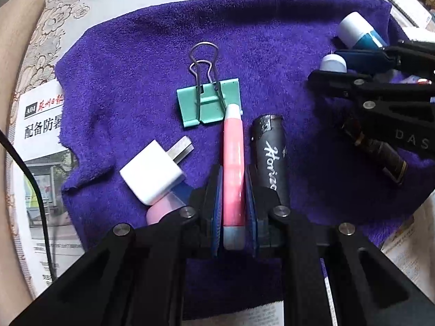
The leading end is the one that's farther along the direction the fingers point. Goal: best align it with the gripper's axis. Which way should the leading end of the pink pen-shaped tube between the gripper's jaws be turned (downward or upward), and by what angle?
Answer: Turn it down by 47 deg.
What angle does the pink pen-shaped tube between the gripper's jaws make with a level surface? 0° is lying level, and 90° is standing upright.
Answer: 4 deg.
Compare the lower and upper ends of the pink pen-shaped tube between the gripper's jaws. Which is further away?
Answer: Upper.
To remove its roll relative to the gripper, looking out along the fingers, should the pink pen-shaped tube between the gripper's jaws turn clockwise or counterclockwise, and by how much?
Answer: 0 deg.
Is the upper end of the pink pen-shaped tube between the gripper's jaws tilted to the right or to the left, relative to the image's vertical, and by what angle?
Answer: 0 deg.
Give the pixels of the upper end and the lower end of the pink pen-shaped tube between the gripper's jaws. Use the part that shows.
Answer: <233, 104> and <233, 249>
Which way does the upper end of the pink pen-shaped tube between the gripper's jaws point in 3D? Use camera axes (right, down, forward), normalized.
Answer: (0.02, -0.96, 0.27)
